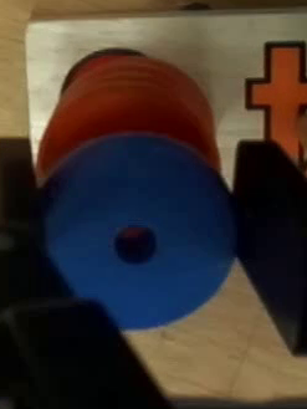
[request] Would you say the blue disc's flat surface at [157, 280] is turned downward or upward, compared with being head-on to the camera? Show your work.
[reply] Normal (right, down, forward): [0.10, 0.35, -0.93]
Result: Down.
